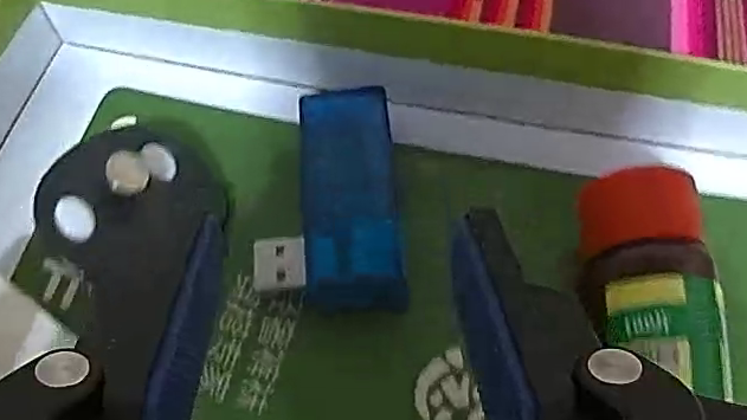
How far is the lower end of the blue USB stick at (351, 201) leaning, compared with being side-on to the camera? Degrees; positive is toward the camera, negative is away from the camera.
24
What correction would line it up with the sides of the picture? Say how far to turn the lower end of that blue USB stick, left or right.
turn it left by 2°
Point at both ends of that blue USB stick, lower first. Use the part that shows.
(356, 314) and (346, 88)
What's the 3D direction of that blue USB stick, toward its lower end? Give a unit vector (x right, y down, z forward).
x=0.05, y=0.92, z=-0.39
